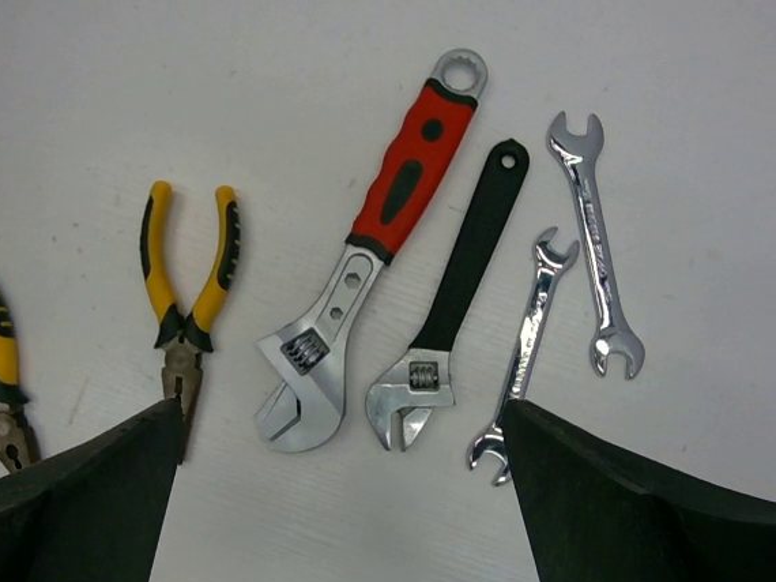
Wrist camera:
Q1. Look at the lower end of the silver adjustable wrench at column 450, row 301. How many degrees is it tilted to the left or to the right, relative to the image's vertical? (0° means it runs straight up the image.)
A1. 23 degrees left.

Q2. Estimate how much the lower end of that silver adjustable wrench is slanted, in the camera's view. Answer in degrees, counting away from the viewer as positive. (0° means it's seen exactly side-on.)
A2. -12

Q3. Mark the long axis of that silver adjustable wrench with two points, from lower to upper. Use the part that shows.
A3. column 388, row 450 and column 516, row 141

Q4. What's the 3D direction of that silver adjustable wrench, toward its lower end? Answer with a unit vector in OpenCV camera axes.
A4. [-0.39, 0.91, -0.16]

